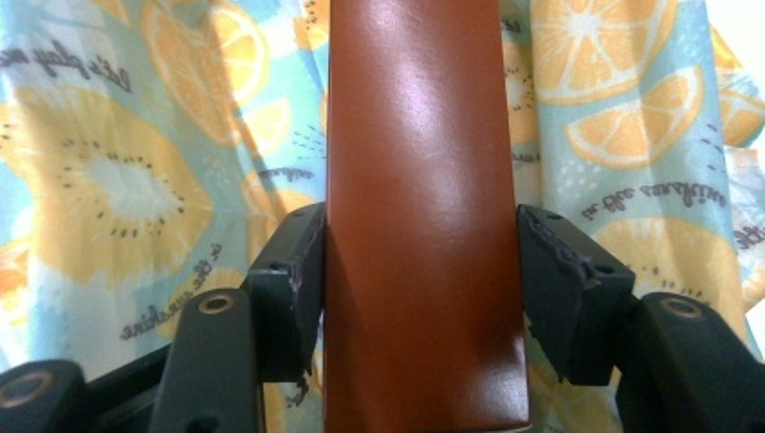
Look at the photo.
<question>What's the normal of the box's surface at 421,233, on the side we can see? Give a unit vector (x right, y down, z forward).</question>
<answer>[0.04, -0.21, -0.98]</answer>
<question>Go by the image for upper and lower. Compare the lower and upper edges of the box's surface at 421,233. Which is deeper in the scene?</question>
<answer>upper</answer>
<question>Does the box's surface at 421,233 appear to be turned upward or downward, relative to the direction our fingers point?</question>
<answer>up</answer>
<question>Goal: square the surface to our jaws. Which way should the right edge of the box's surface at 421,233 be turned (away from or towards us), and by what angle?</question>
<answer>turn it towards us by 2°</answer>
